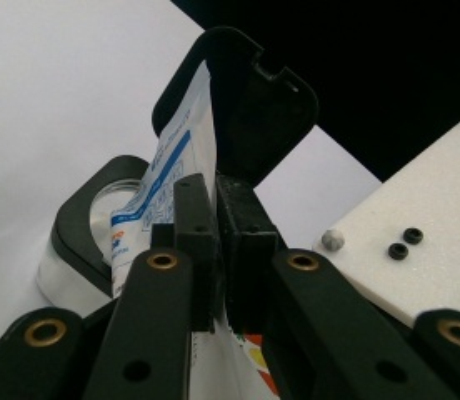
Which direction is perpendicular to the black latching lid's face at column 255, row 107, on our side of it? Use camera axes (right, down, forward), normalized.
(-0.27, 0.46, -0.85)
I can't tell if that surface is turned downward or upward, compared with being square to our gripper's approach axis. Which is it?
down
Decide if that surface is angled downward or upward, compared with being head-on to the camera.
down
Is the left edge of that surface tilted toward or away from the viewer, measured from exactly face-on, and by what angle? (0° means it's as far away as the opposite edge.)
away by 12°
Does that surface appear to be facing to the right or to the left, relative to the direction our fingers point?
left
